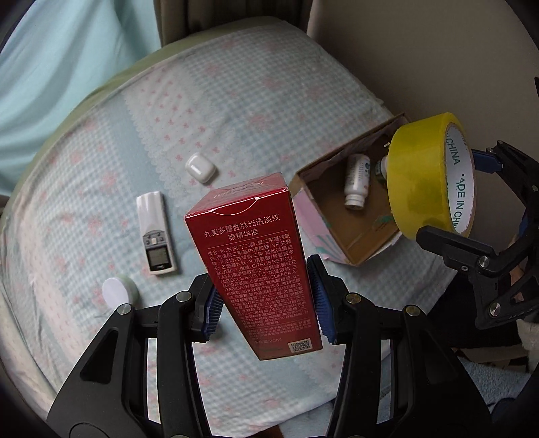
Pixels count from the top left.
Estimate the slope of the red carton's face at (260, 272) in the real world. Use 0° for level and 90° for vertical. 28 degrees
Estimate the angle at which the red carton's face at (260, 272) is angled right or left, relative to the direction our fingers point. 0 degrees
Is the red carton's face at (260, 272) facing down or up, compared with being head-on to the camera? down
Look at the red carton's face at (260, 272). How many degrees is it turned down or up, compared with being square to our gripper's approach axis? down by 3 degrees
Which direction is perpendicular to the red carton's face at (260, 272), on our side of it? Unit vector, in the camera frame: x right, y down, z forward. (0.02, 0.37, -0.93)
